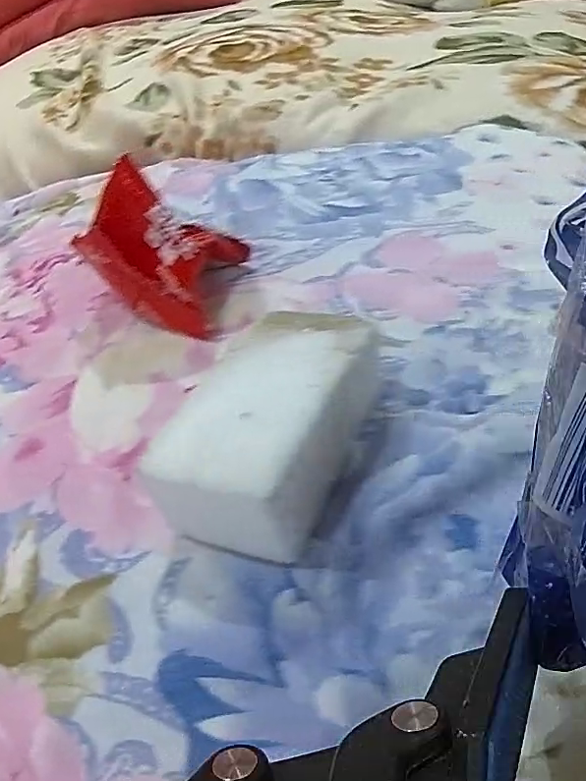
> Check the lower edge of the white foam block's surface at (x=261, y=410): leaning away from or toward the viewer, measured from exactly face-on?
toward
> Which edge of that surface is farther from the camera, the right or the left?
left
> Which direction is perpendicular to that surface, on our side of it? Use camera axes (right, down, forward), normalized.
(-0.21, -0.76, -0.62)
